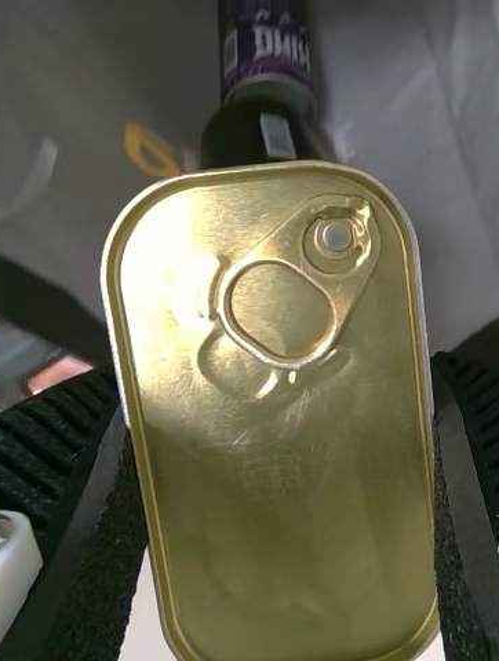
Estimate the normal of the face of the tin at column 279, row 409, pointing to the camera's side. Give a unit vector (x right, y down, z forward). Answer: x=-0.08, y=0.03, z=-1.00
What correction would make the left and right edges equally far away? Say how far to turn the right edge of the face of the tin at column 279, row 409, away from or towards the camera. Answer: Turn it away from the camera by 1°
